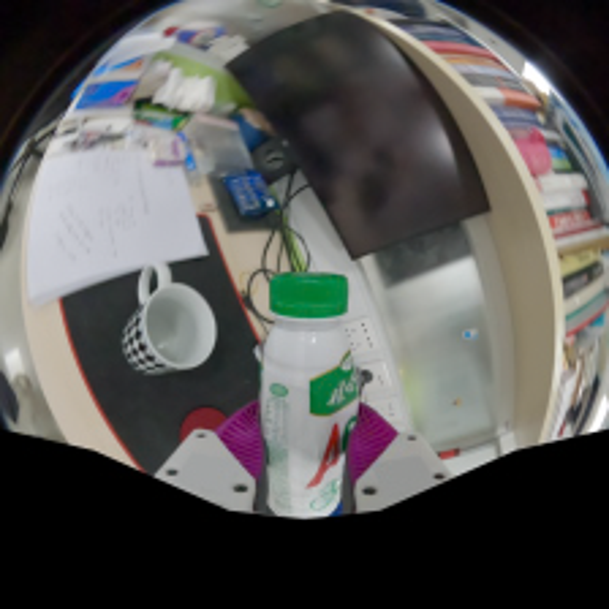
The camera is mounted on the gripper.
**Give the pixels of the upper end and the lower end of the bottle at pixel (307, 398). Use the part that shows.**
(308, 273) and (306, 517)

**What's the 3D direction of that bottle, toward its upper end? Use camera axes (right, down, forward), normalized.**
[0.01, -1.00, -0.06]

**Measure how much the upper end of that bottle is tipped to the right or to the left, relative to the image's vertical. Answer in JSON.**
{"direction": "right", "degrees": 1}

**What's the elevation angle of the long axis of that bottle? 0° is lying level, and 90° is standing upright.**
19°.

